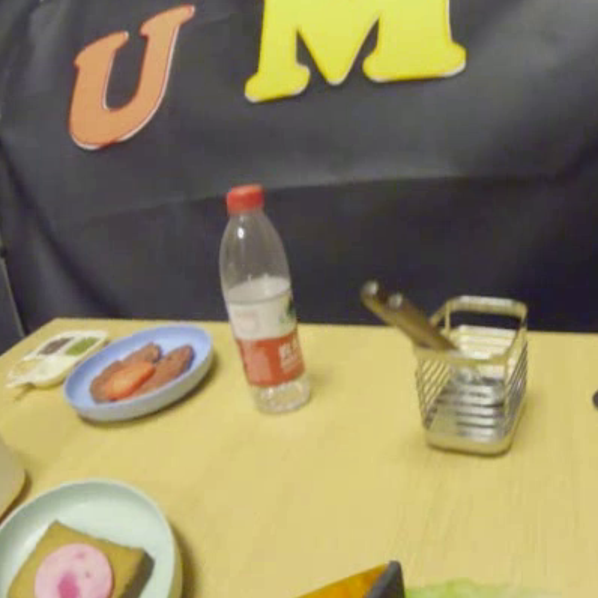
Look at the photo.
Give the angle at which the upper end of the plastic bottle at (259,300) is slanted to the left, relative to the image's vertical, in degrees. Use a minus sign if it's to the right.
12

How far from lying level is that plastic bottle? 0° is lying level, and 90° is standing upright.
83 deg

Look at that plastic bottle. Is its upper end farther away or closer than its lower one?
Closer

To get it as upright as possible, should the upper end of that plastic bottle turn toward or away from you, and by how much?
Turn it toward me by 7 deg

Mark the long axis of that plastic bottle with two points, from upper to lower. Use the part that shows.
(242,186) and (288,412)

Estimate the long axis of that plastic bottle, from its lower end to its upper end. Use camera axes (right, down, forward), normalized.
[-0.17, -0.96, -0.24]

